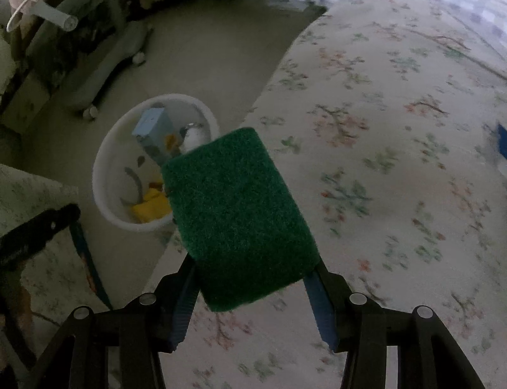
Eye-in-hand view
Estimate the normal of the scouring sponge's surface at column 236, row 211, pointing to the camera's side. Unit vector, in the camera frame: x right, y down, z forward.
[-0.04, -0.30, -0.95]
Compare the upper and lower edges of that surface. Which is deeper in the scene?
the upper edge
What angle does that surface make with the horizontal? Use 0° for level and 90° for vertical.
10 degrees
